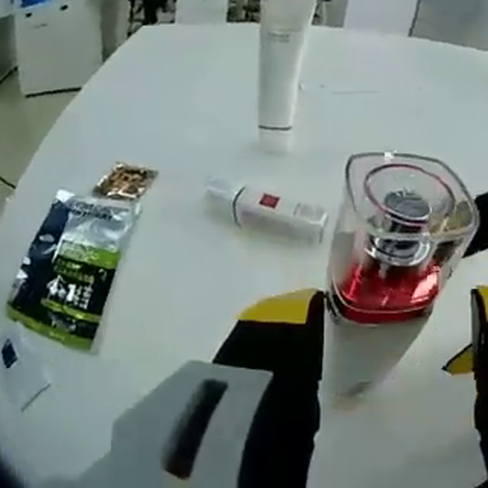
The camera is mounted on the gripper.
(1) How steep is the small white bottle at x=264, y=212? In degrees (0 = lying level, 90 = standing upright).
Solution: 1°
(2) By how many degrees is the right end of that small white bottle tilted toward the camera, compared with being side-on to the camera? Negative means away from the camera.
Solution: 17
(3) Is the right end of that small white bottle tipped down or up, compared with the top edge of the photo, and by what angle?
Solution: down by 18°
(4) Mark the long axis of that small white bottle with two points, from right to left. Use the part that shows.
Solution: x=324, y=230 and x=204, y=192
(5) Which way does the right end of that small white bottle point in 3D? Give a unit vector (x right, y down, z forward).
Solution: (0.90, 0.29, -0.31)
